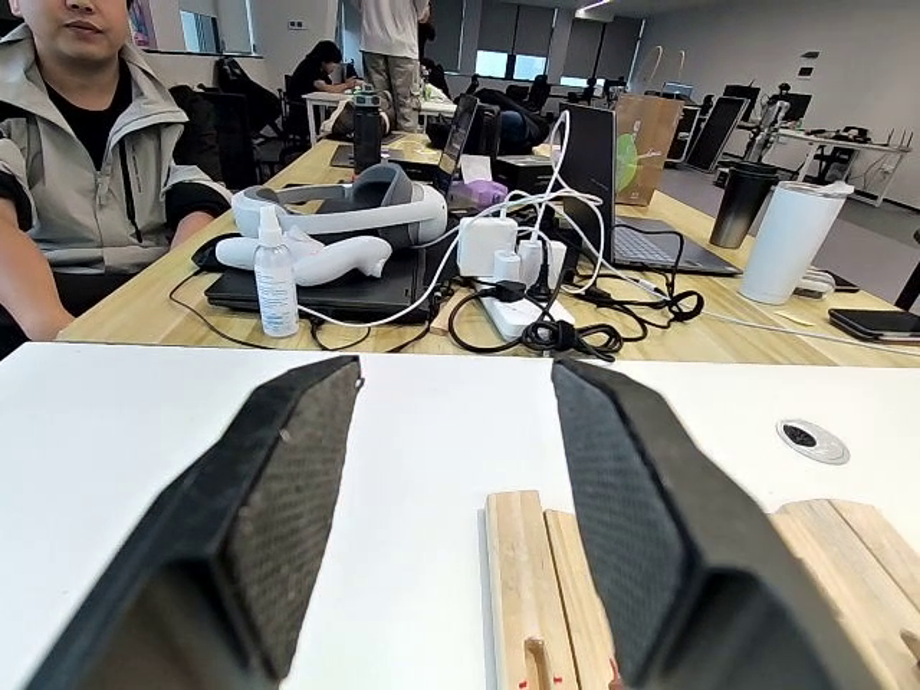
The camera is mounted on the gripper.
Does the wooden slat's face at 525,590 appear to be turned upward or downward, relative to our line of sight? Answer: upward
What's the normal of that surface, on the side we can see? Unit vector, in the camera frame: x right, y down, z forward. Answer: [0.04, -0.86, -0.51]
